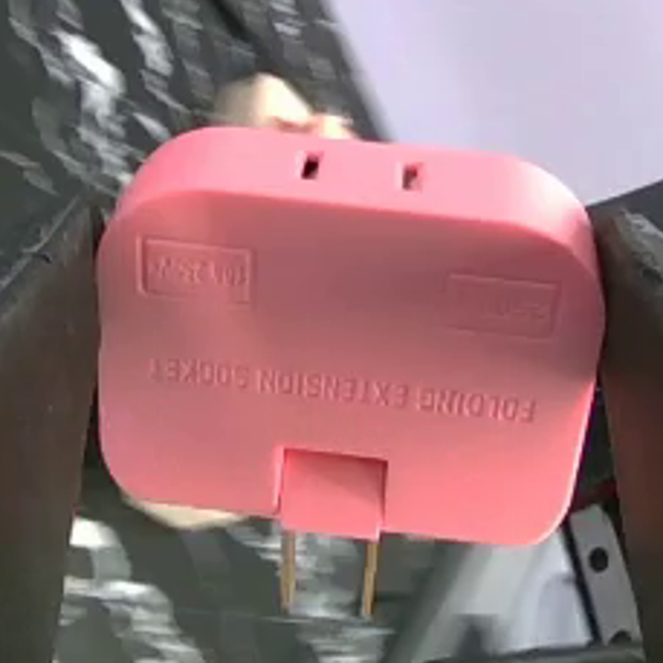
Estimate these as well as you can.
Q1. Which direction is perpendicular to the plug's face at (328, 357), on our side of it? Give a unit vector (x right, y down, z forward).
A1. (-0.10, 0.54, -0.83)

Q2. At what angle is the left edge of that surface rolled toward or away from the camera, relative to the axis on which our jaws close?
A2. 4 degrees away

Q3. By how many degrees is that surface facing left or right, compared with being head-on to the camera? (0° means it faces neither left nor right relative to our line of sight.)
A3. 7 degrees left

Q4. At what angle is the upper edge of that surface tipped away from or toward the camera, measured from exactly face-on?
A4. 34 degrees toward

